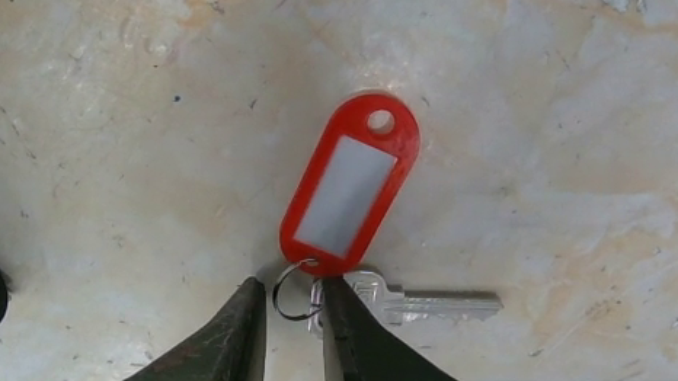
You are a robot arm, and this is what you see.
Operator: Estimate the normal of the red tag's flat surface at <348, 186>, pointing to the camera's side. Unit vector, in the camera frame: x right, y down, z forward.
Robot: [0.12, 0.43, -0.89]
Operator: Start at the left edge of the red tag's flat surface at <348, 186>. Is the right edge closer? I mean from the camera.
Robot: No
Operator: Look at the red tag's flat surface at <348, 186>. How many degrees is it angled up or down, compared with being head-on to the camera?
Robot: Down by 25°
